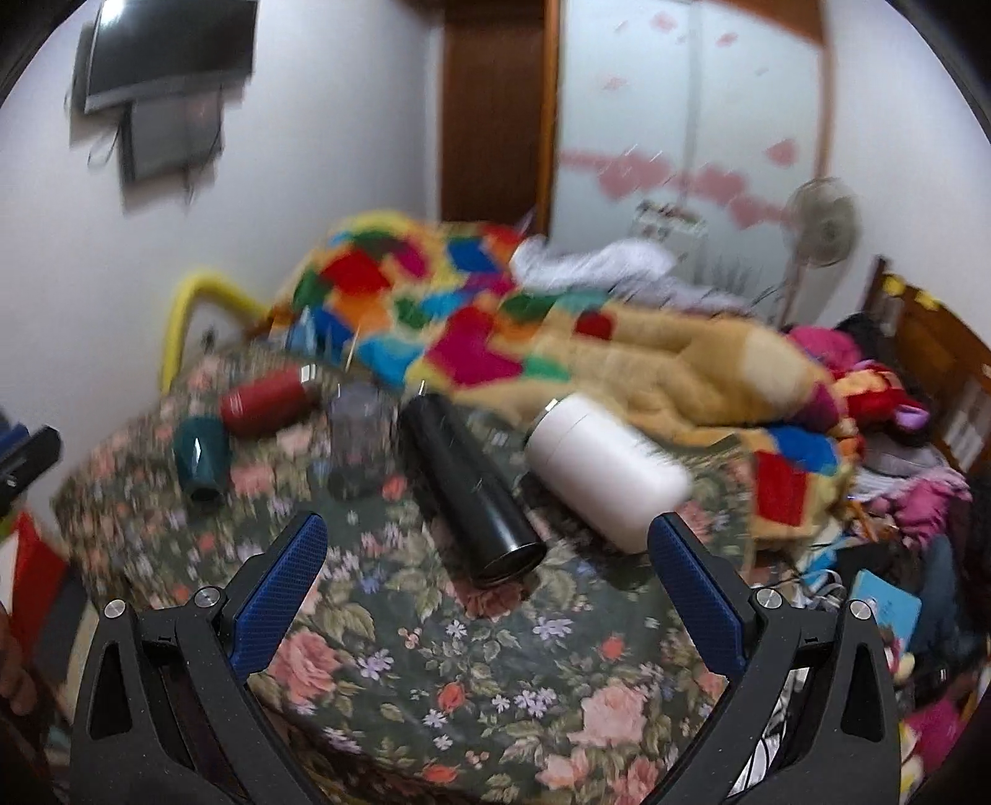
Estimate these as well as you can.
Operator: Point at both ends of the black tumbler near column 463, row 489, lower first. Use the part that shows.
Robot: column 518, row 579 and column 411, row 397
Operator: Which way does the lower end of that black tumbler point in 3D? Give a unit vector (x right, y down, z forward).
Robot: [0.47, 0.56, -0.68]
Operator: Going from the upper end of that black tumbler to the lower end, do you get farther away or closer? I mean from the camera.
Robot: closer
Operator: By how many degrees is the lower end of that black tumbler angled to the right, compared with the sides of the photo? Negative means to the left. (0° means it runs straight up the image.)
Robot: 31
